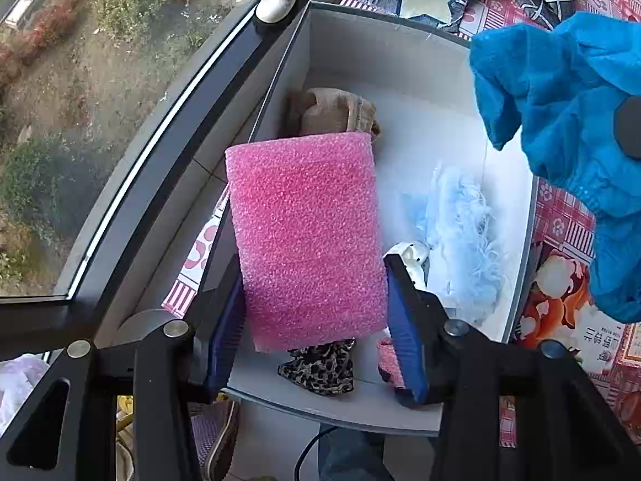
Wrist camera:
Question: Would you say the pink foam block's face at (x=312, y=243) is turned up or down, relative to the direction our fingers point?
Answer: up

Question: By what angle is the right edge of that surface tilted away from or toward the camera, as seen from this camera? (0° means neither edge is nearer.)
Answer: 3 deg away from the camera

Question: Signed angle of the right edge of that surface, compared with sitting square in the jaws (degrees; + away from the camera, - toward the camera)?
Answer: 2

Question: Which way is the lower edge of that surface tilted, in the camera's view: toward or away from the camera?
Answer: away from the camera

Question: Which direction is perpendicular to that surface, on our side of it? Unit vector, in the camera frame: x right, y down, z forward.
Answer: x=0.07, y=0.18, z=-0.98

